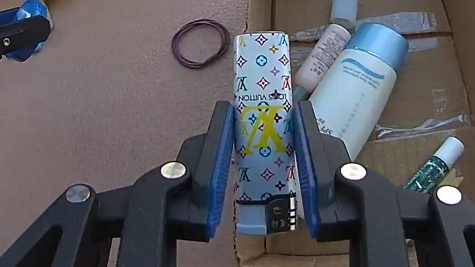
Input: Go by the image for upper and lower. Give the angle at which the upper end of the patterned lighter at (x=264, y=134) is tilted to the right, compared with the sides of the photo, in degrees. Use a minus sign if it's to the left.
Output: 0
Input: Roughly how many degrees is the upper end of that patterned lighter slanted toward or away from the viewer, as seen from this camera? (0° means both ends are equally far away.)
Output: away by 4 degrees
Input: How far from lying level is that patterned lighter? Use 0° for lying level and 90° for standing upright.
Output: 11 degrees
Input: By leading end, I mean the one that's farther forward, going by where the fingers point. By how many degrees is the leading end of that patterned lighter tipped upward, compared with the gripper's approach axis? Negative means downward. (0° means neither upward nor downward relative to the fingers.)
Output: 53
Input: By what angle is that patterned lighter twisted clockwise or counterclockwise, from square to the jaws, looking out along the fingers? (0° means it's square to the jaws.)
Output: CCW by 1 degree
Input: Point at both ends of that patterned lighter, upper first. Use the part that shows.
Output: (x=263, y=31) and (x=264, y=236)
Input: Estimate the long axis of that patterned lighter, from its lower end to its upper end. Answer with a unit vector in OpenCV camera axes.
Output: (0.01, -1.00, 0.07)
